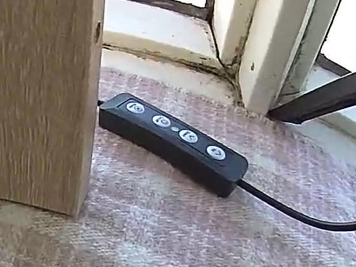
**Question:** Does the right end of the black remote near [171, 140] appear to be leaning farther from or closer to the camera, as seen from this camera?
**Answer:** Closer.

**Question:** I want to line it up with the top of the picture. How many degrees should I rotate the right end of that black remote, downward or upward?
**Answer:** Turn it 29° up.

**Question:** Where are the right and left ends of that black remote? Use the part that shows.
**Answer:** [240, 182] and [99, 103]

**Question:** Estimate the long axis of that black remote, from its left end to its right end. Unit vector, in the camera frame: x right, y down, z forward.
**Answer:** [0.84, 0.46, -0.28]

